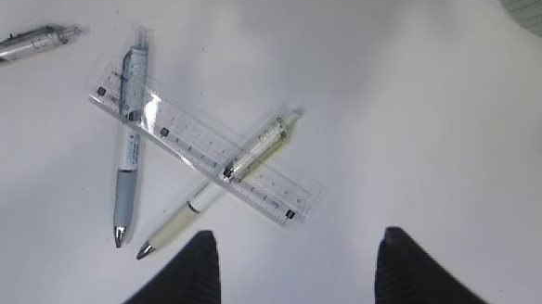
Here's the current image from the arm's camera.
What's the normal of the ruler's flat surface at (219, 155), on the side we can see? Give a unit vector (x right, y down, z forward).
x=-0.14, y=0.10, z=-0.98
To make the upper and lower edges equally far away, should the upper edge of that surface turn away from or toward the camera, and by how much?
turn it 6 degrees away from the camera
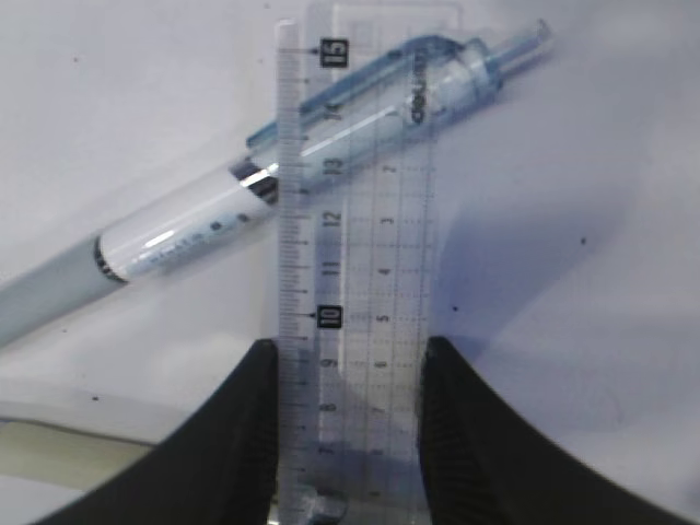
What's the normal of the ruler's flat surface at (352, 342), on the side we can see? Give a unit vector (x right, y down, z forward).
x=0.06, y=0.26, z=-0.96
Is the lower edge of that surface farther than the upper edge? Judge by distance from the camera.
yes
